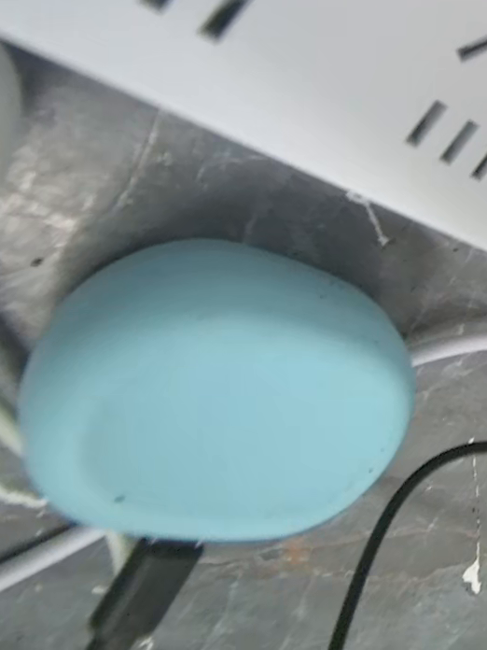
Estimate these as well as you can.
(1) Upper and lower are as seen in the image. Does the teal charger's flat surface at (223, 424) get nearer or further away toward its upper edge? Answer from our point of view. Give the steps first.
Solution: Normal (right, down, forward): x=0.03, y=0.55, z=-0.84
Result: nearer
